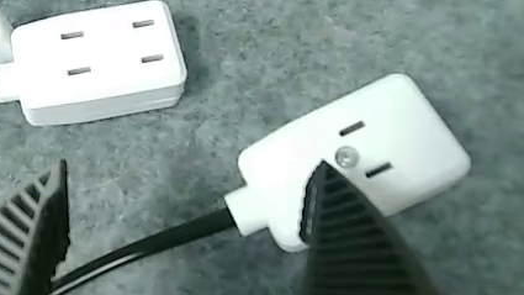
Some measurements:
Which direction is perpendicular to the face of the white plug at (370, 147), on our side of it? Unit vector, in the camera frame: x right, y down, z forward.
[-0.04, -0.25, -0.97]

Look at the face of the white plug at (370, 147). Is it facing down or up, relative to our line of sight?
up

